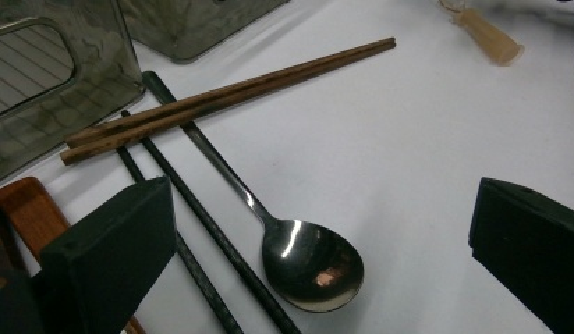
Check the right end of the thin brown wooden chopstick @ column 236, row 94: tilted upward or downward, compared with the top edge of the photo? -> up
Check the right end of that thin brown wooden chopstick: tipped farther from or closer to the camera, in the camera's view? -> farther
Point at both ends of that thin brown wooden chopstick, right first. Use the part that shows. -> column 395, row 42 and column 58, row 153
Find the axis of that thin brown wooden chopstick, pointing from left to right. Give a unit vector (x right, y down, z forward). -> [0.81, -0.40, 0.42]
